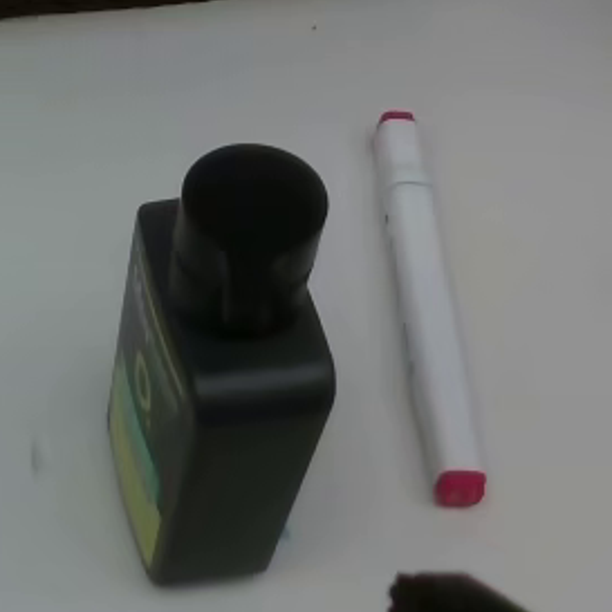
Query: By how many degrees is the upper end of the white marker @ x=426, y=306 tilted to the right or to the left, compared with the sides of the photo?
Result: 9 degrees left
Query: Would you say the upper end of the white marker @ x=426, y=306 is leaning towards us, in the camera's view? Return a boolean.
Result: false
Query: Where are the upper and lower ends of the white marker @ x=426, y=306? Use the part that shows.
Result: x=395, y=111 and x=460, y=506
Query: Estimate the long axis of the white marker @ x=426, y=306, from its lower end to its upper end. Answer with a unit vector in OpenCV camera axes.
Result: x=-0.07, y=-0.81, z=0.59
